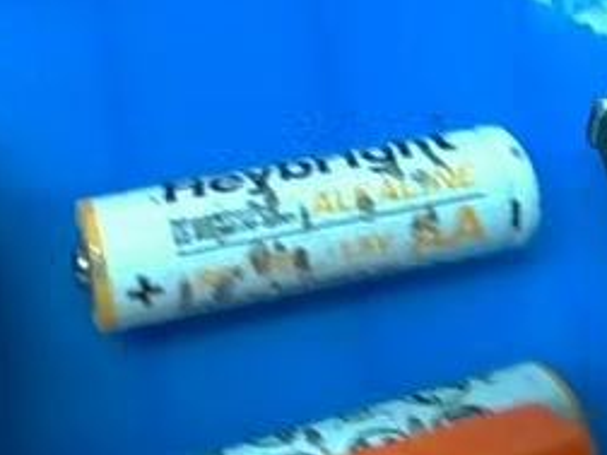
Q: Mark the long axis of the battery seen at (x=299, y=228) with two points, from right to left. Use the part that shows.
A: (x=535, y=177) and (x=77, y=275)
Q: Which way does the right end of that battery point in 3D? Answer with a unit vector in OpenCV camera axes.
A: (0.92, -0.21, 0.33)
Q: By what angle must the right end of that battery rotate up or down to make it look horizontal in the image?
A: Turn it down by 12°
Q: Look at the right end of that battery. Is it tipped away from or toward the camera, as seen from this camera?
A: Away
